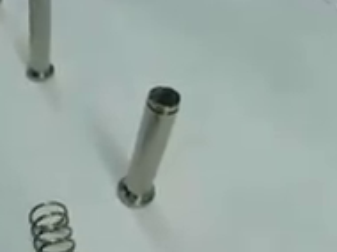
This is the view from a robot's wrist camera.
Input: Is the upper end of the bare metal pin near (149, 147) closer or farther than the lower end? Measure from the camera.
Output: closer
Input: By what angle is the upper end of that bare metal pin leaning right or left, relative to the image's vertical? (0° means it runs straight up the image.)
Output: right by 17 deg
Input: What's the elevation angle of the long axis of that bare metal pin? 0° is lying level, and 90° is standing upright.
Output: 89 deg
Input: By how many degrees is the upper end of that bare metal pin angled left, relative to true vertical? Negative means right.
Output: -1
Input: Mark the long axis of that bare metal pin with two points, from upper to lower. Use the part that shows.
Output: (167, 87) and (130, 206)
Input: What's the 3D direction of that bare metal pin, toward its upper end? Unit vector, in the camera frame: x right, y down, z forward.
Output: (0.23, -0.69, -0.68)
